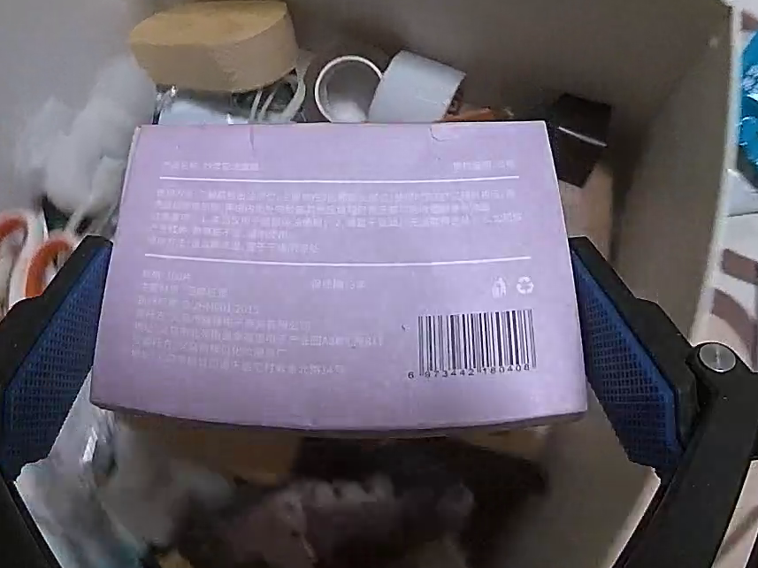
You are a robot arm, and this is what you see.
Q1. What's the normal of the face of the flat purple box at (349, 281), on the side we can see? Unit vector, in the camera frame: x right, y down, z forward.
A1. [0.01, -0.26, -0.97]

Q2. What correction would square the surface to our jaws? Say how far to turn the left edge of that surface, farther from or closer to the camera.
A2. Turn it 4 deg closer to the camera

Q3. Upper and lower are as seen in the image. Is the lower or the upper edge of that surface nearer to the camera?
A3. Lower

